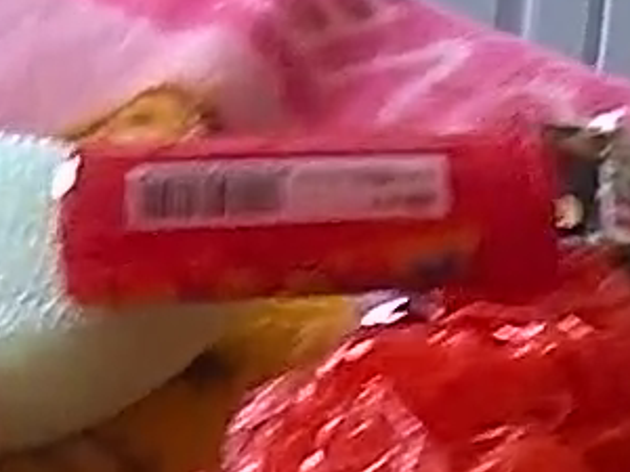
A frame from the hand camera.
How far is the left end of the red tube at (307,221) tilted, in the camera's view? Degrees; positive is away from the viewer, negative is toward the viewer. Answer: -2
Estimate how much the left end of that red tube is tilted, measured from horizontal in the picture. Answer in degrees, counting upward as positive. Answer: -2
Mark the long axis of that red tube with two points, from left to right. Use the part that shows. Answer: (57,231) and (559,216)
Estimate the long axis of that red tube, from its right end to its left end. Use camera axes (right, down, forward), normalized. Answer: [-1.00, 0.02, -0.05]
